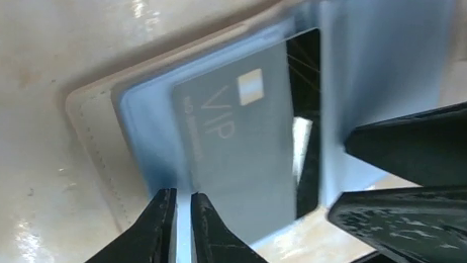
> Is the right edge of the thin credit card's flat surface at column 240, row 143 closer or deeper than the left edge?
Deeper
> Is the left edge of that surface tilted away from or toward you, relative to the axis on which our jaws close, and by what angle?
23 degrees toward
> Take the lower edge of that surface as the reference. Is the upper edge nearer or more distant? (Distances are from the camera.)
Nearer
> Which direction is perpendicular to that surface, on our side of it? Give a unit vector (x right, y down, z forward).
(0.48, 0.42, -0.77)
